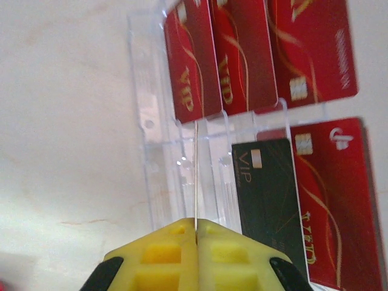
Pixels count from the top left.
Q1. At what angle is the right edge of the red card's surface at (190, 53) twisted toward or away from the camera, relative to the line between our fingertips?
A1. 44° toward the camera

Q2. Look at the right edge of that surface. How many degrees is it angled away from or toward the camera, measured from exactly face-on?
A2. 46° toward the camera

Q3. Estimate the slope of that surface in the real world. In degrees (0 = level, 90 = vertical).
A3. 55°

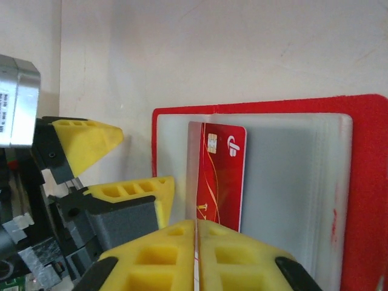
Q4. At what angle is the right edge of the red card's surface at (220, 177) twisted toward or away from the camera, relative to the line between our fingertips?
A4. 52° toward the camera

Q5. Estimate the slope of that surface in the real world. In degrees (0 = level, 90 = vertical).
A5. 2°

